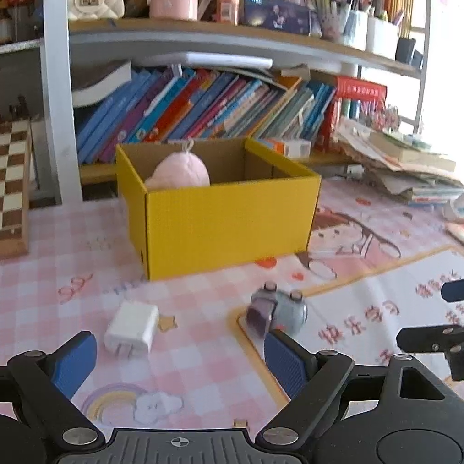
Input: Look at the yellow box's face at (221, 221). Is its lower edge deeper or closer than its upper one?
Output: Deeper
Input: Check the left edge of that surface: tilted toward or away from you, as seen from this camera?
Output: Toward
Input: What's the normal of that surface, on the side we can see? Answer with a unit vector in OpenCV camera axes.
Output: [0.43, 0.49, -0.76]
